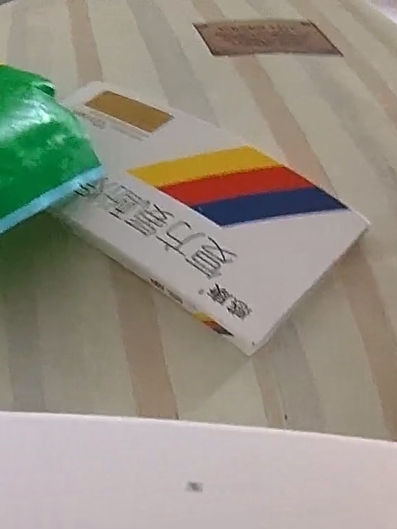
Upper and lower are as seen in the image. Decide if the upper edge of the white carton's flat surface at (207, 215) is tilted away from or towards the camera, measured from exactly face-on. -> Away
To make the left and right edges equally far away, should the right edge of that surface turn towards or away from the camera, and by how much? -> Turn it away from the camera by 1°
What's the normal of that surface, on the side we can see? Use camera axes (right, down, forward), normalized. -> [-0.03, -0.53, -0.85]
